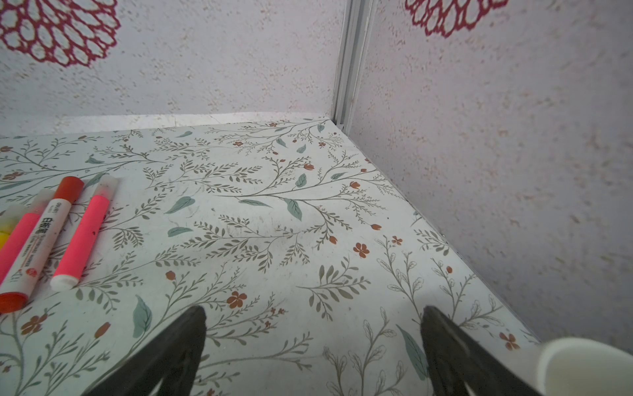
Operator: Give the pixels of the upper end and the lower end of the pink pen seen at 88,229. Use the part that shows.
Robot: 111,176 and 60,291
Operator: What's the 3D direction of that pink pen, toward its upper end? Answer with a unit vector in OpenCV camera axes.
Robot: [-0.38, -0.62, 0.68]
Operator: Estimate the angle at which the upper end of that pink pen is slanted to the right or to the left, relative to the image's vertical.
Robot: right by 24 deg
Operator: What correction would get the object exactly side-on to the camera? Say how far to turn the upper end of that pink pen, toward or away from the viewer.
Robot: turn it toward the viewer by 45 deg
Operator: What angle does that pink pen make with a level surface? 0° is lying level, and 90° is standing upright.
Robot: 1 deg
